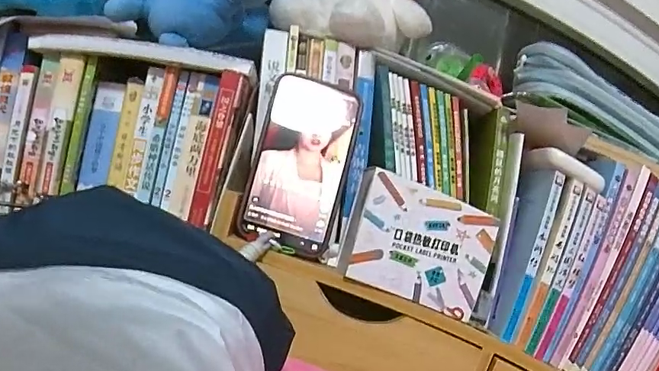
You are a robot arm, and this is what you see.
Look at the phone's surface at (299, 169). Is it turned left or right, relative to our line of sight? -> right
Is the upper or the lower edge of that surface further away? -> upper
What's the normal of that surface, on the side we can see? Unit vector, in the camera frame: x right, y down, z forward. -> (0.21, -0.25, -0.94)
